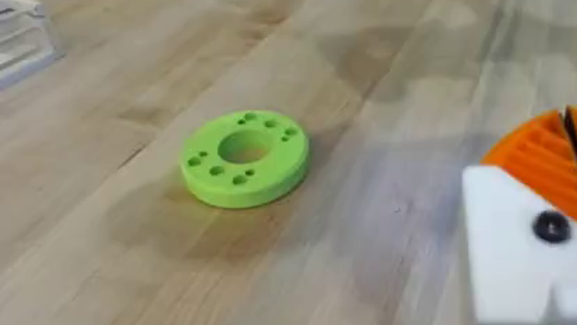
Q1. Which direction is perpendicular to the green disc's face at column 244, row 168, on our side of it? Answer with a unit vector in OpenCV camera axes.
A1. [-0.09, -0.71, -0.70]

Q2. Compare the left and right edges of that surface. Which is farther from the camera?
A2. left

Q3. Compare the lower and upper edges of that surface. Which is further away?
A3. upper

